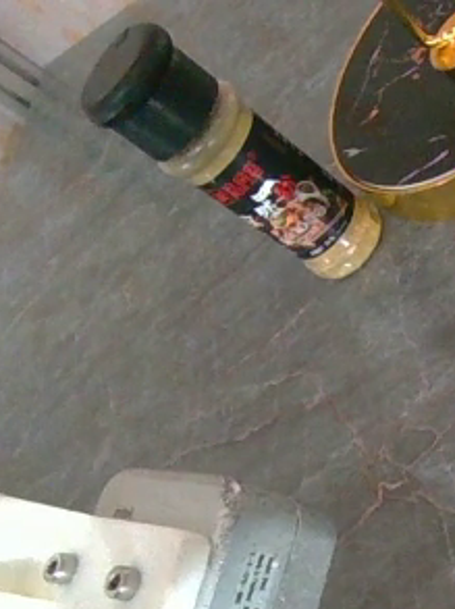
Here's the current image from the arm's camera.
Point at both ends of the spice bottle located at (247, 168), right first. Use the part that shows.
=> (368, 257) and (99, 60)
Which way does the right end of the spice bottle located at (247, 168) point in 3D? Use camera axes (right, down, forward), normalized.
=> x=0.79, y=0.47, z=0.39
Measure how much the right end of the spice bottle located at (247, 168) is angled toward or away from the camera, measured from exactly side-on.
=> Away by 20 degrees
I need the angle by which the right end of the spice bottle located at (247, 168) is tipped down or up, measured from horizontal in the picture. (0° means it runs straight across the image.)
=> Down by 36 degrees
